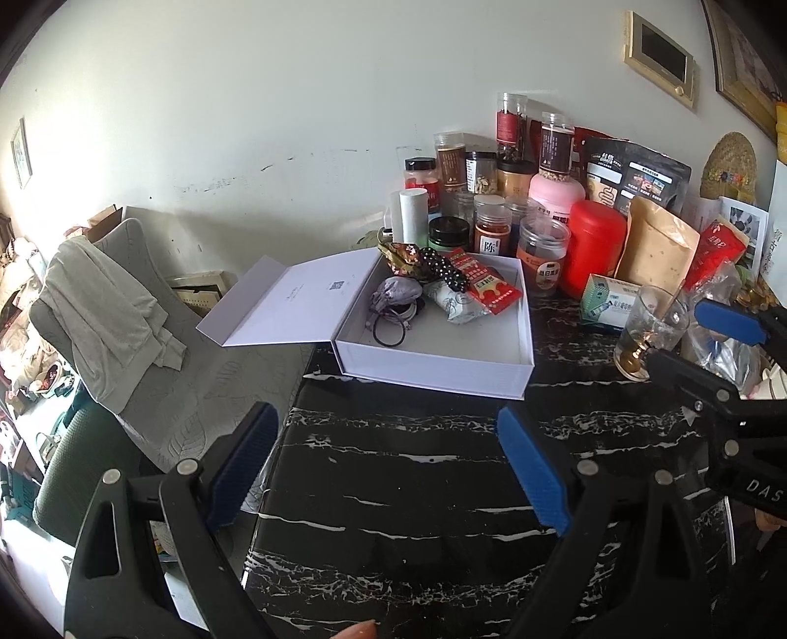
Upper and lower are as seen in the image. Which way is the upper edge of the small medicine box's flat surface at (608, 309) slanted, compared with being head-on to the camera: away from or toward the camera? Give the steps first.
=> Normal (right, down, forward): (-0.36, 0.63, -0.69)
Result: toward
